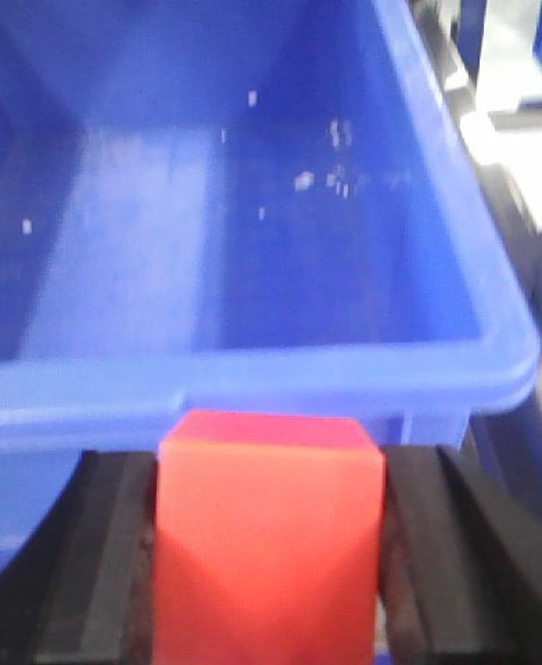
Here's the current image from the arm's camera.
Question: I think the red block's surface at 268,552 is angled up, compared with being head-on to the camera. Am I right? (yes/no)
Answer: No

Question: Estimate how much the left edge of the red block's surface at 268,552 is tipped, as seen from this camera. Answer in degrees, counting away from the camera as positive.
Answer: -3

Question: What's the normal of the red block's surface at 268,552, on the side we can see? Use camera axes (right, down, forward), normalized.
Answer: x=0.06, y=0.09, z=-0.99

